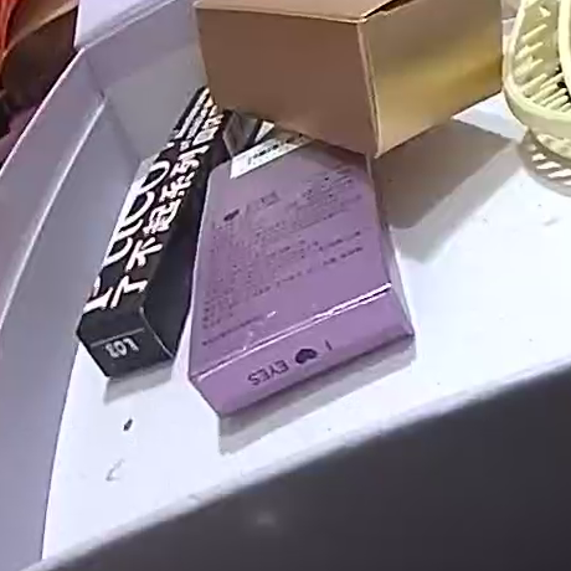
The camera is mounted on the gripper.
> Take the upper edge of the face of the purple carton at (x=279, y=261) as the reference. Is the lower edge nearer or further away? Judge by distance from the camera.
nearer
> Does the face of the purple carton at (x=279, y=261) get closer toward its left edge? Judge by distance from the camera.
no
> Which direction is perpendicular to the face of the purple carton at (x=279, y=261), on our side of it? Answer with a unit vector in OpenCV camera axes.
x=-0.42, y=-0.70, z=-0.58
